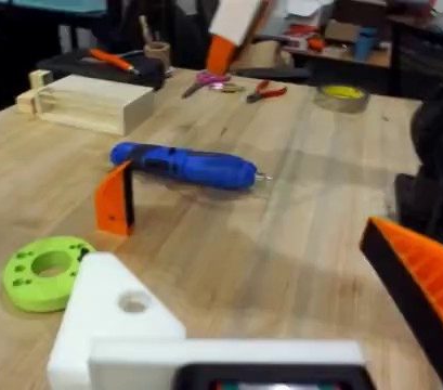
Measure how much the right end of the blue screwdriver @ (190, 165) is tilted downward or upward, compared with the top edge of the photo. Down by 10°.
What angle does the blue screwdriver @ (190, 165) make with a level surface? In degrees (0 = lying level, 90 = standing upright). 1°.
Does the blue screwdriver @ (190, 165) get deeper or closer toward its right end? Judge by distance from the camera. Closer.
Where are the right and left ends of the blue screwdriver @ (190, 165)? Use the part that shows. (269, 179) and (111, 150)
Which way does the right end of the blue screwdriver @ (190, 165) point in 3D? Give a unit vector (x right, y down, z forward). x=0.96, y=0.20, z=-0.21
